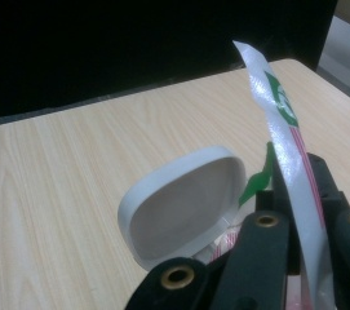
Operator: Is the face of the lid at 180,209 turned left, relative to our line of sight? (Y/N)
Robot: N
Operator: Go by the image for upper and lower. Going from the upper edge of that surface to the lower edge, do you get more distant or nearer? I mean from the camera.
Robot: more distant
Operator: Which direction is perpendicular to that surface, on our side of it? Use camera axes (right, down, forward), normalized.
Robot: (0.54, 0.59, -0.60)
